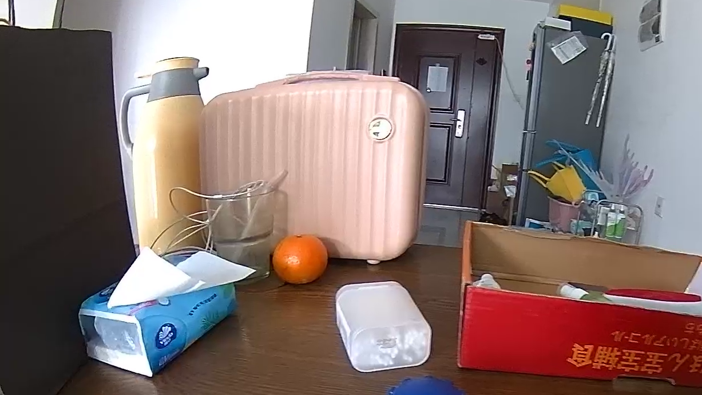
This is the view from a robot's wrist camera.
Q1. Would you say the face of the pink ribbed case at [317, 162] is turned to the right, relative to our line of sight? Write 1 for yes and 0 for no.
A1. 0

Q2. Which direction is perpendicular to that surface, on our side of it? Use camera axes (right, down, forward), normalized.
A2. [-0.23, 0.18, -0.96]

